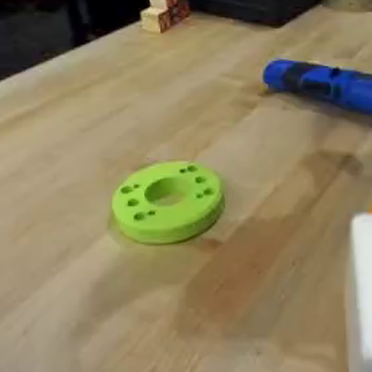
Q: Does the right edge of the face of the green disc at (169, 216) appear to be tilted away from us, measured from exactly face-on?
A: No.
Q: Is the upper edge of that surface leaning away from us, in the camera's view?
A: Yes.
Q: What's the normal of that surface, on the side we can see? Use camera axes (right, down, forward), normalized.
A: (-0.14, -0.77, -0.62)
